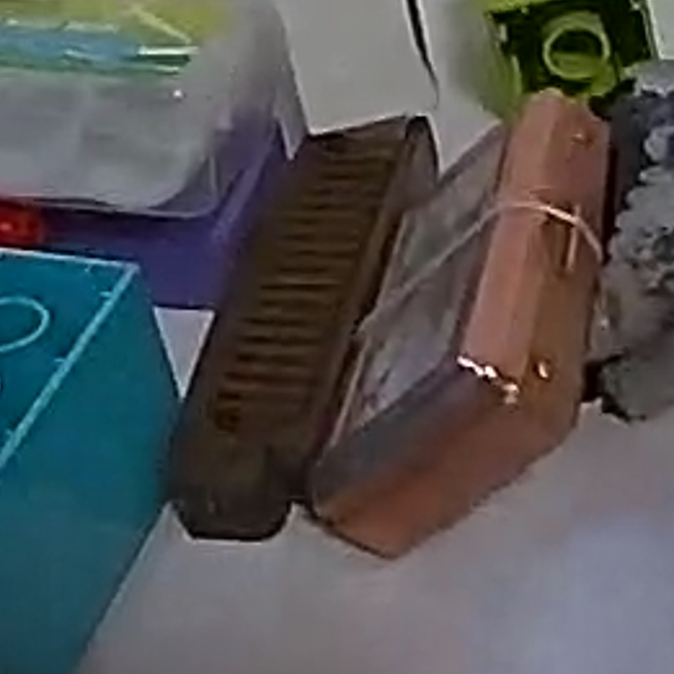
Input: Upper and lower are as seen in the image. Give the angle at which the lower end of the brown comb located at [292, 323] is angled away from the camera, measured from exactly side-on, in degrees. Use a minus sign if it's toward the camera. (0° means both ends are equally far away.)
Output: -43
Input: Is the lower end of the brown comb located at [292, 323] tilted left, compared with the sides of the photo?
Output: Yep.
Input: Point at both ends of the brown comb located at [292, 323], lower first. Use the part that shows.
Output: [206, 539] and [378, 103]
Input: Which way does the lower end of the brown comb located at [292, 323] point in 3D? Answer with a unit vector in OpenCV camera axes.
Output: x=-0.24, y=0.71, z=-0.66
